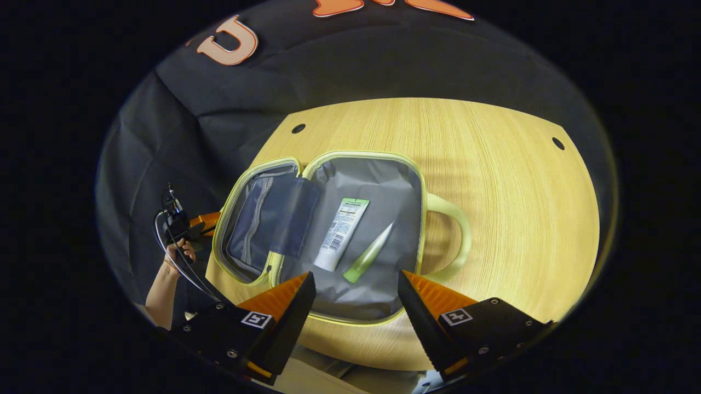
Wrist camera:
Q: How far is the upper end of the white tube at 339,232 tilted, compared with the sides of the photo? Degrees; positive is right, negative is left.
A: 23
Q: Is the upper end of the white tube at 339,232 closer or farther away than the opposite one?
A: farther away
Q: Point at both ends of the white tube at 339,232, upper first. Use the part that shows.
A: 355,195 and 323,269
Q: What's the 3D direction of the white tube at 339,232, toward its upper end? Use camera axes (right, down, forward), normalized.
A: (0.32, -0.81, 0.49)
